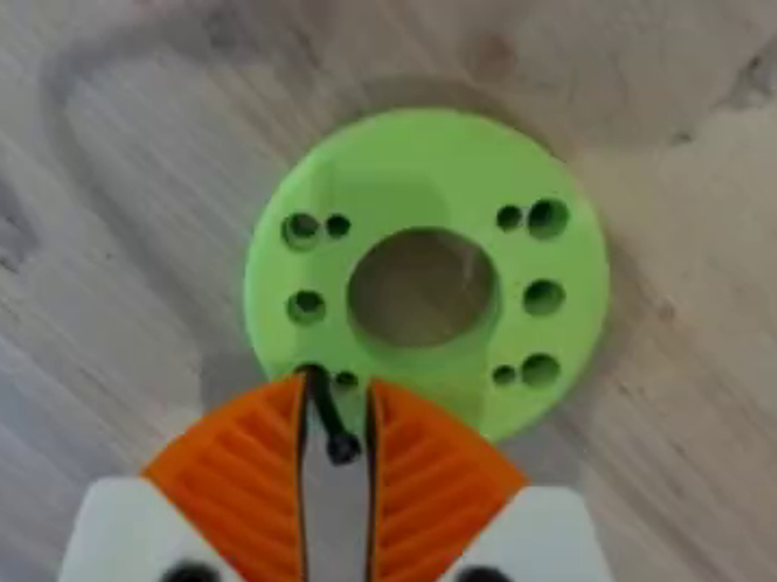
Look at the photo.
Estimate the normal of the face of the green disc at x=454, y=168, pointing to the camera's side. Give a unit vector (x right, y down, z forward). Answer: [0.05, 0.27, -0.96]
